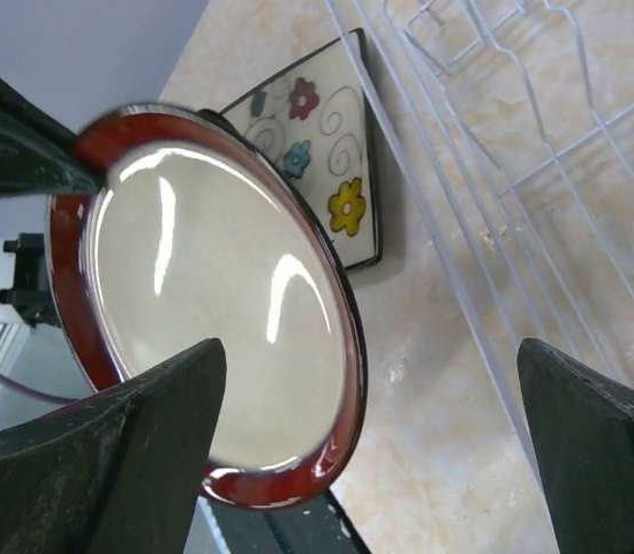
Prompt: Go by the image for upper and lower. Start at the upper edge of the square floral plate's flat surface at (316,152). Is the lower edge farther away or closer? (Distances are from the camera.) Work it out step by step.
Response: Normal (right, down, forward): x=-0.70, y=-0.15, z=-0.70
Result: Closer

